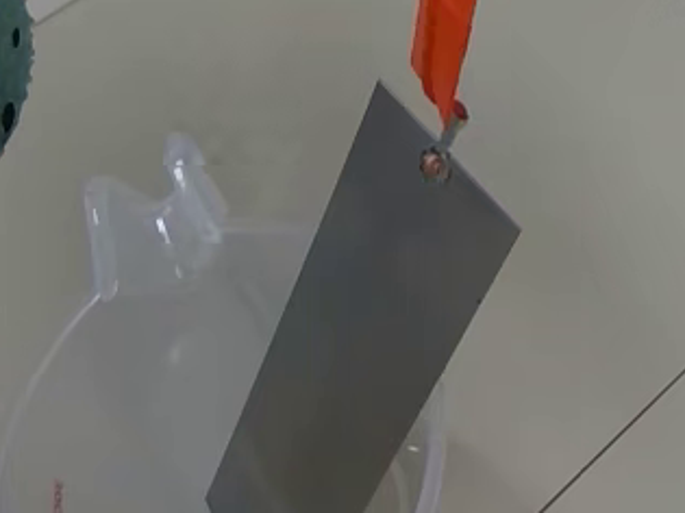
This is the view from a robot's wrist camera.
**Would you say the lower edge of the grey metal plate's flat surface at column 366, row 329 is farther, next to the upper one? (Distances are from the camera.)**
Yep.

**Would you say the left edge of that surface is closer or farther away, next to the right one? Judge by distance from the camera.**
Farther away.

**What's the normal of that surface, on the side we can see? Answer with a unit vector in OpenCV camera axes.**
[-0.77, 0.26, -0.58]

